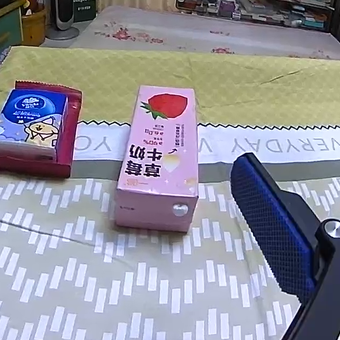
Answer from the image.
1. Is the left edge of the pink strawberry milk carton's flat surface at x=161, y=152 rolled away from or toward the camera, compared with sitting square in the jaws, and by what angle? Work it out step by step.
Normal (right, down, forward): [0.12, -0.69, -0.71]
Line between the fingertips: [0.97, -0.03, 0.23]
Result: 2 degrees away from the camera
